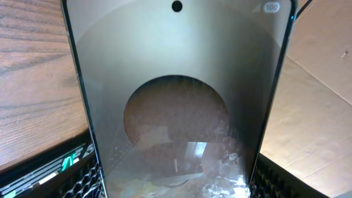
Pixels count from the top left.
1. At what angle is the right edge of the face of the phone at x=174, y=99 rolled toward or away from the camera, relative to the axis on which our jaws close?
toward by 1°
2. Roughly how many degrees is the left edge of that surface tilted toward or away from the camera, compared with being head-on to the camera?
away by 3°
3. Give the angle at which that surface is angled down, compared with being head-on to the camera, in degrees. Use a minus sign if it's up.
20
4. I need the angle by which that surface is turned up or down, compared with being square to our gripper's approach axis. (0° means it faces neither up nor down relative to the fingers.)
up by 7°
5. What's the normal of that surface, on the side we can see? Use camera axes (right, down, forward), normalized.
x=-0.03, y=0.33, z=-0.94
